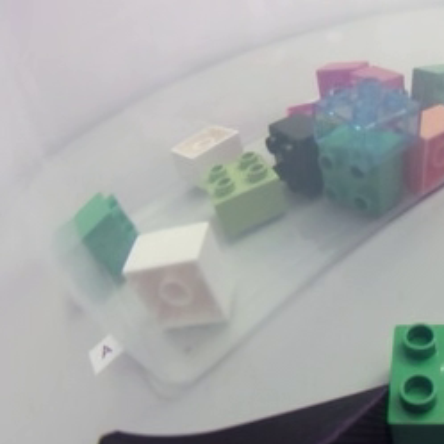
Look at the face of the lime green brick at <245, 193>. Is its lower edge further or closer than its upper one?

Further.

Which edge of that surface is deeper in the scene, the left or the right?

Right.

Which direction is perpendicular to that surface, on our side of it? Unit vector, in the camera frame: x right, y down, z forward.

x=0.49, y=0.46, z=-0.74

